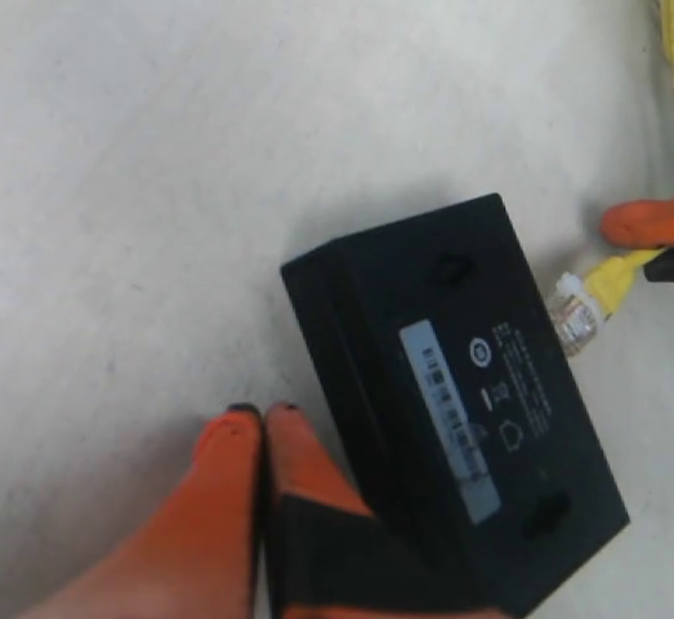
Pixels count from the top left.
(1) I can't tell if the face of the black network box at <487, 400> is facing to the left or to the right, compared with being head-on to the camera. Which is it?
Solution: right
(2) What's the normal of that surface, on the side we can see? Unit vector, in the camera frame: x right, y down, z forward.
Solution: [0.59, -0.20, -0.78]
